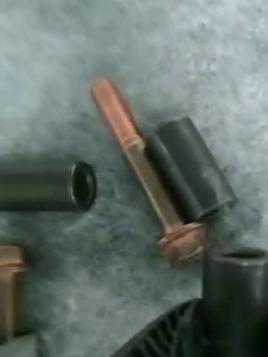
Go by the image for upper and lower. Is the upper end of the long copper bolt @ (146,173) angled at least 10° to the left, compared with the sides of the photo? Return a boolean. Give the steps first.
Ends: upper (97,79); lower (190,259)
Result: True
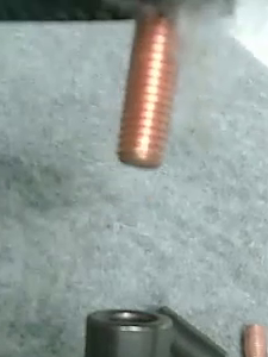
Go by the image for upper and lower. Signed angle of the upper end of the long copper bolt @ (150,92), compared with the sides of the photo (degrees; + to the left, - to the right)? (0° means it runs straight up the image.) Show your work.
Ends: upper (159,9); lower (142,167)
Result: -6
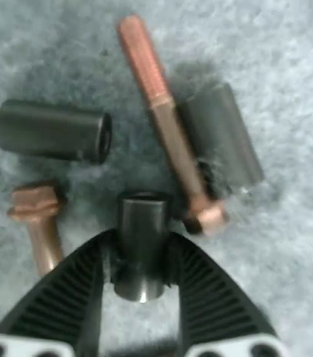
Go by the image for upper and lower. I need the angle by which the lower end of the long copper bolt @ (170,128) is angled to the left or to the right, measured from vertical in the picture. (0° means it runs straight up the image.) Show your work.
Ends: lower (211,229); upper (126,17)
Result: Right by 22°
